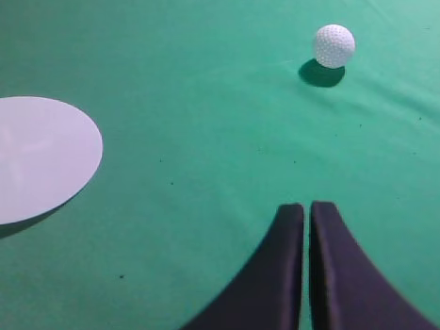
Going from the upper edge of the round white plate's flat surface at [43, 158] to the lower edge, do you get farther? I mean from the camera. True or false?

false

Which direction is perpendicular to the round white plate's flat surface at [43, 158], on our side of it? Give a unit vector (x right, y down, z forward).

x=0.03, y=-0.63, z=-0.78

